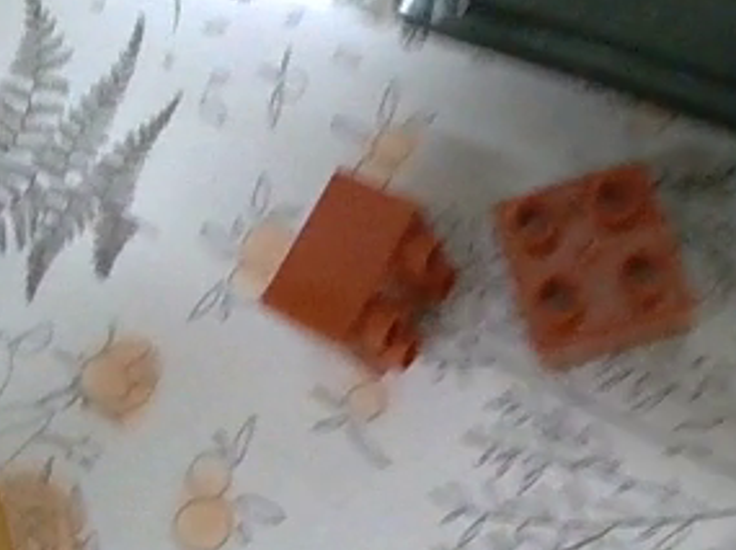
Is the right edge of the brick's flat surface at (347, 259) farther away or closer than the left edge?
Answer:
closer
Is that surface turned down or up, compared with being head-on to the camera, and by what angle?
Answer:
20° up
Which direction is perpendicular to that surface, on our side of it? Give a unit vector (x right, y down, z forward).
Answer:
(-0.26, -0.31, -0.92)
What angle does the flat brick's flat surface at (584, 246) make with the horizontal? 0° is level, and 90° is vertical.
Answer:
4°
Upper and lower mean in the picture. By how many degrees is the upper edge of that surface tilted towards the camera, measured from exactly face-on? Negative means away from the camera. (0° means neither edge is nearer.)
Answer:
-15
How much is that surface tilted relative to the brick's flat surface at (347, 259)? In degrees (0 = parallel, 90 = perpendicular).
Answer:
5°
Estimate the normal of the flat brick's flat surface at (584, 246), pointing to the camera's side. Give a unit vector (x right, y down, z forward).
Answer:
(-0.25, -0.23, -0.94)
